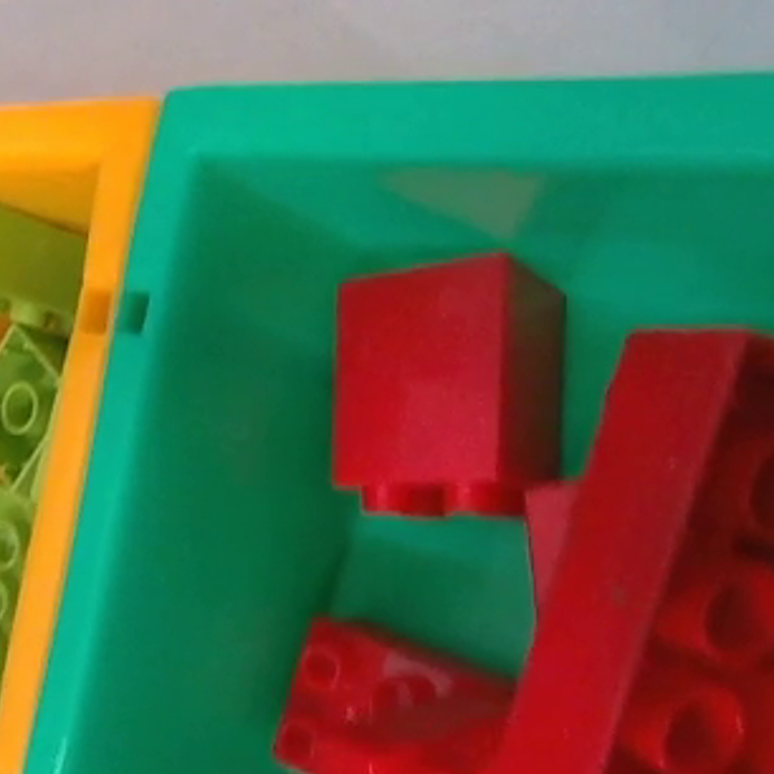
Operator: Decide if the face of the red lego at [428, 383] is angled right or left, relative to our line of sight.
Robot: Left
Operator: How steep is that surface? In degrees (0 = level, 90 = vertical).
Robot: 3°
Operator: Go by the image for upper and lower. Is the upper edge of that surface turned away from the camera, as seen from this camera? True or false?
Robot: True
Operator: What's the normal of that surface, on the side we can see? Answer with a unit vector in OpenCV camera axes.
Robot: x=-0.45, y=-0.13, z=-0.88
